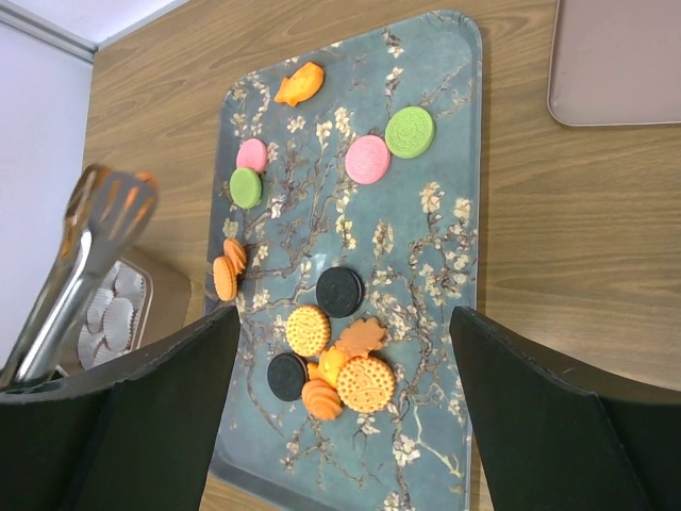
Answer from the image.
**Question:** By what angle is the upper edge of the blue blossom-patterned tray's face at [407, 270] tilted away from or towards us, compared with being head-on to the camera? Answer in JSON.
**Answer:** {"direction": "away", "degrees": 4}

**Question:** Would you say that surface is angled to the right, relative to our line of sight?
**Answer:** no

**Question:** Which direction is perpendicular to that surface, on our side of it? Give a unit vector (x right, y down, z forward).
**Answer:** (-0.56, -0.09, -0.82)

